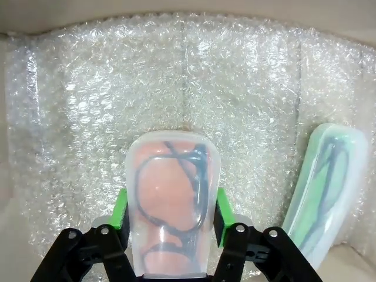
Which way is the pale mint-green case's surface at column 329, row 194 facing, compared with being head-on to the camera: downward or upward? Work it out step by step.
Normal (right, down, forward): x=0.06, y=0.21, z=-0.98
Result: Down

